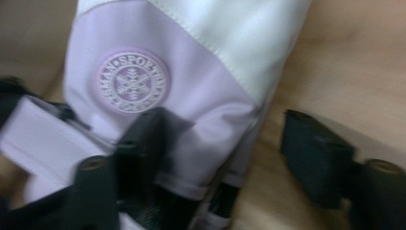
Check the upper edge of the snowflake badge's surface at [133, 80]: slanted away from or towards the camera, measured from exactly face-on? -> Towards the camera.
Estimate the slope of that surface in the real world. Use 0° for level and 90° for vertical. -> 39 deg.
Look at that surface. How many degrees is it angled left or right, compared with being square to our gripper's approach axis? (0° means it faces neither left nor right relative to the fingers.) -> Left by 5 deg.
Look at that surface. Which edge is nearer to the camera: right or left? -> The right edge.
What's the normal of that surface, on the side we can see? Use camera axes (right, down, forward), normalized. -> (-0.07, 0.30, -0.95)
